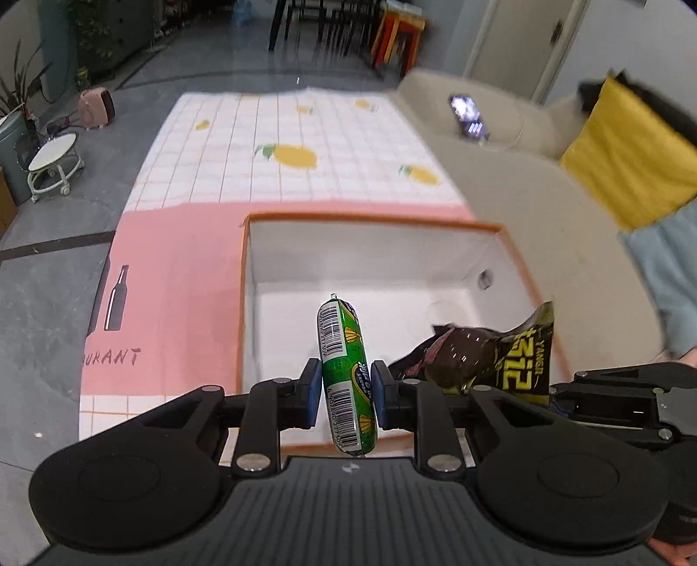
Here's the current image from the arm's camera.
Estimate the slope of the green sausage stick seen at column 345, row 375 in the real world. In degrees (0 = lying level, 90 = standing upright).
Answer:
6°
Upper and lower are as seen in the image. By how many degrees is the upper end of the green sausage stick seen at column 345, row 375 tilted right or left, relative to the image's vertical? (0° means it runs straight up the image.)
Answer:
Left by 9°
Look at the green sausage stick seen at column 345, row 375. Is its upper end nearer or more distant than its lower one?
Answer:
More distant
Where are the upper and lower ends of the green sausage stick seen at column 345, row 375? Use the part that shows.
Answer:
column 332, row 294 and column 359, row 456
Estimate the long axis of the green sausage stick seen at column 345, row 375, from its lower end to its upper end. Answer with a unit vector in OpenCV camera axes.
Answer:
x=-0.16, y=-0.87, z=0.47
